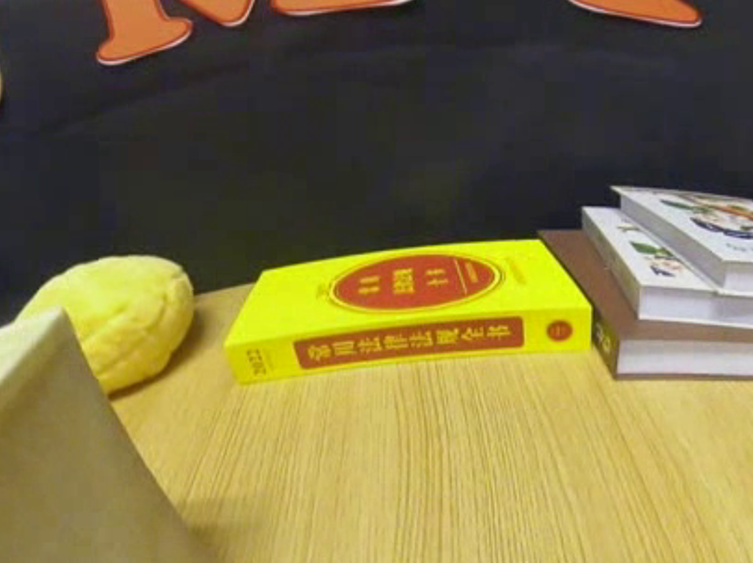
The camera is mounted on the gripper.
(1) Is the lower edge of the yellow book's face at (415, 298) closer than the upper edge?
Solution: Yes
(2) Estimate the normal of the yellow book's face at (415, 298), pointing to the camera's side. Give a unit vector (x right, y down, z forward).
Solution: [-0.17, -0.92, -0.36]
